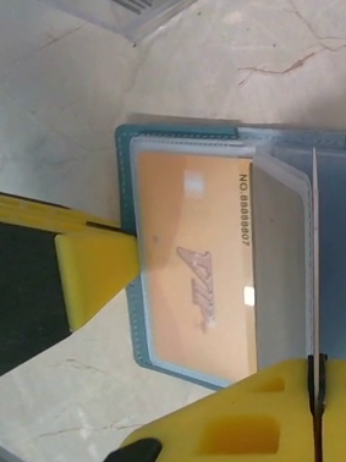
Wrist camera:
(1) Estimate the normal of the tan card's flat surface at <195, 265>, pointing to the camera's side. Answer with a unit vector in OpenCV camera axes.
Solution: (-0.70, 0.24, -0.67)
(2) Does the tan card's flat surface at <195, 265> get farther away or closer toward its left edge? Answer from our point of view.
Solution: Farther away
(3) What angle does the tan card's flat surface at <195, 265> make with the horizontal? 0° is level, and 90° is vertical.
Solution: 2 deg
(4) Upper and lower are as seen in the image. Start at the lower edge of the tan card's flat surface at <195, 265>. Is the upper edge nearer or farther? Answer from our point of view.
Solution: Nearer
